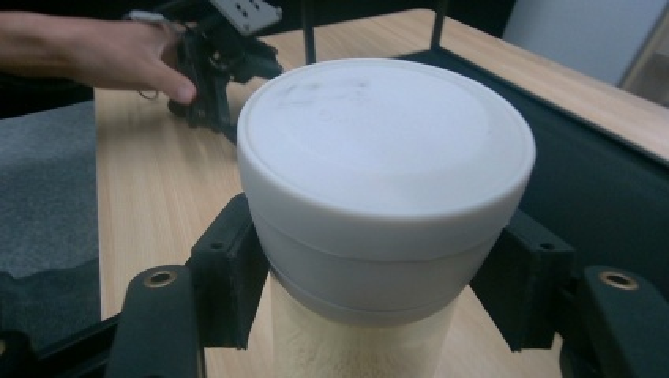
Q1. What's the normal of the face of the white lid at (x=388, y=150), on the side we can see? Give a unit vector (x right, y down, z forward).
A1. [0.02, -0.68, -0.73]

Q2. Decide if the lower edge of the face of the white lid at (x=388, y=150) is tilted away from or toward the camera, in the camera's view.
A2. Toward.

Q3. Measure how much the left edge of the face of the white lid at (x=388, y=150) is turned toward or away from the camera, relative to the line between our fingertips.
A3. Toward by 1 degree.

